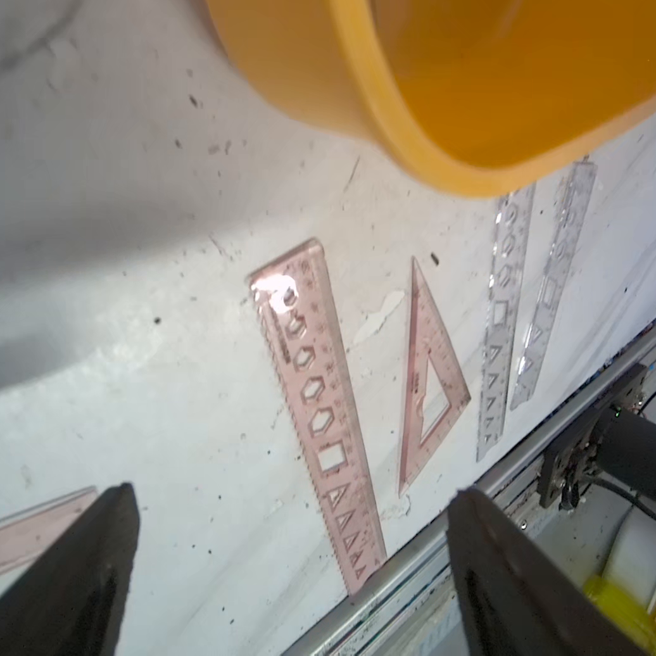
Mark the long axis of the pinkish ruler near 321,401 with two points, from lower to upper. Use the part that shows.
367,590 and 283,247
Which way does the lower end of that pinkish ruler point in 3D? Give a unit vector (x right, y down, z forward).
x=0.17, y=0.77, z=0.61
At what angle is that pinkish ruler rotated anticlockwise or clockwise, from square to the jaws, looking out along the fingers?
12 deg anticlockwise.
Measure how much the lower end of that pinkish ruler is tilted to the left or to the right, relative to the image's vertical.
14 deg right.
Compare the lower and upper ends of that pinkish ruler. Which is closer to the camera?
Upper.
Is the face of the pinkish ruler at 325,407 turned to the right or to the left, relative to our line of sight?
Right.
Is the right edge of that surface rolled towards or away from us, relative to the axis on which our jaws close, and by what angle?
35 deg away.
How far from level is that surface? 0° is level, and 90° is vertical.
0 deg.
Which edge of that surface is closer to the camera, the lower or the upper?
Upper.
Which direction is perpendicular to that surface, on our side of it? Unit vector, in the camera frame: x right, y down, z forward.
x=0.62, y=0.40, z=-0.68
